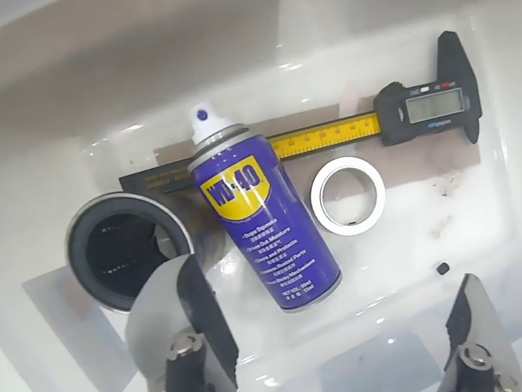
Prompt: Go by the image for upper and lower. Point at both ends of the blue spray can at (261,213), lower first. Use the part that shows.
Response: (317,302) and (195,106)

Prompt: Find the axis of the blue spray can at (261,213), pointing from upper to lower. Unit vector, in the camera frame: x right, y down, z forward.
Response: (0.51, 0.86, 0.01)

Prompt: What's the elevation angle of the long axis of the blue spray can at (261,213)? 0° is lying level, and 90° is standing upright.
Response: 3°

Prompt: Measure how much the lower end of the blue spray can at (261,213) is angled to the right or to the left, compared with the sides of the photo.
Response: 32° to the right

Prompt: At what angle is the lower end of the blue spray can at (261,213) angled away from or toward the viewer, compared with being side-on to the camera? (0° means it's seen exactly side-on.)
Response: 4° away from the viewer

